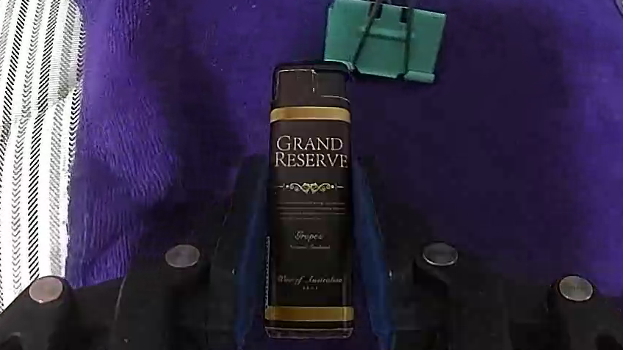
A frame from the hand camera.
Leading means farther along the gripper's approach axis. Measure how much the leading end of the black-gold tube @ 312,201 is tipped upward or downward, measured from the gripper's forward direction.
up by 45 degrees
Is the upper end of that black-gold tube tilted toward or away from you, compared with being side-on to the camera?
away
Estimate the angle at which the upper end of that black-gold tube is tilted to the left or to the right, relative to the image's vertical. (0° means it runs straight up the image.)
right by 1 degree
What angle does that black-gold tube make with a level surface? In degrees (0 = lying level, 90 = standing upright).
1 degree
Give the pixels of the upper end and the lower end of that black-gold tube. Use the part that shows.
315,63 and 309,338
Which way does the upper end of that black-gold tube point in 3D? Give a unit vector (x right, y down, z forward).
x=0.02, y=-0.97, z=0.25
